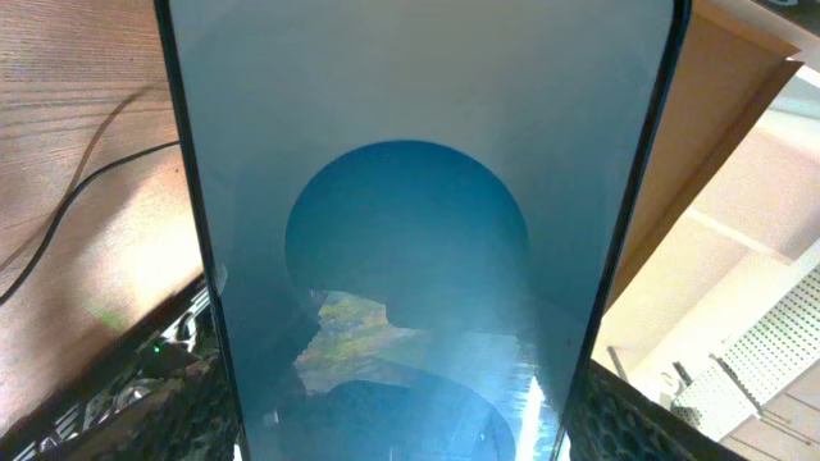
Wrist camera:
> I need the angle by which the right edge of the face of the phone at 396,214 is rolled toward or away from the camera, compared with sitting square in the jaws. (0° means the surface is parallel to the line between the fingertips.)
0°.
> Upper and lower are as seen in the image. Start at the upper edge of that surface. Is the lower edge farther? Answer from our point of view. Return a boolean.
True
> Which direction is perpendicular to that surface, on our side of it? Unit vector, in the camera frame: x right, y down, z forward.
(0.00, 0.36, -0.93)
